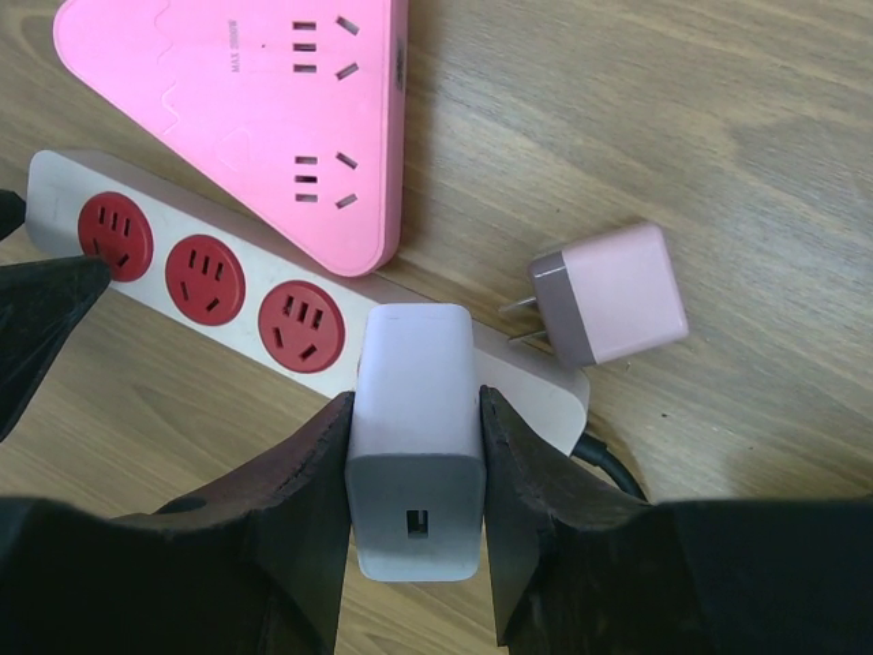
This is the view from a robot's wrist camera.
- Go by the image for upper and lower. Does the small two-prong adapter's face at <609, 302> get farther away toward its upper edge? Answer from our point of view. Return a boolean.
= false
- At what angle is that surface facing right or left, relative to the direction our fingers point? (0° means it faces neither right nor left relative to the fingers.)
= left by 17°
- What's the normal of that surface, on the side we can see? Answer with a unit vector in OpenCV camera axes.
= [-0.24, 0.24, -0.94]
